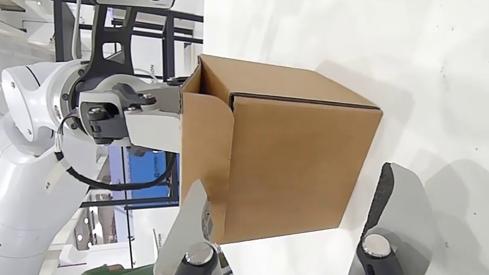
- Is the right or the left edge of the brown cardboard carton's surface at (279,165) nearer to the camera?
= the left edge
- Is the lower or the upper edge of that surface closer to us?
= the upper edge
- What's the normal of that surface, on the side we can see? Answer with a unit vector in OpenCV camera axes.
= (0.24, 0.47, -0.85)
